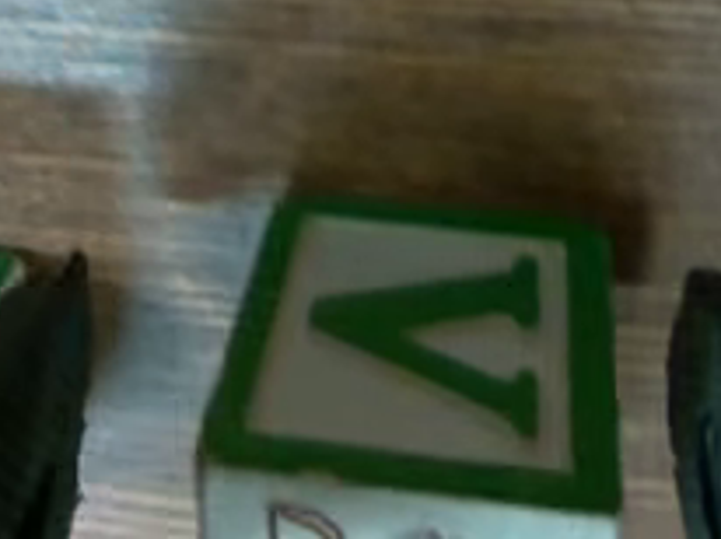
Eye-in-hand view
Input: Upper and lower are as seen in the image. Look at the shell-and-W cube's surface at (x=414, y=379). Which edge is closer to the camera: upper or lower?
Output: The lower edge
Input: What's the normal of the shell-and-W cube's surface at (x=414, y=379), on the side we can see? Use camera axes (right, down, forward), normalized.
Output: (0.00, -0.69, -0.73)
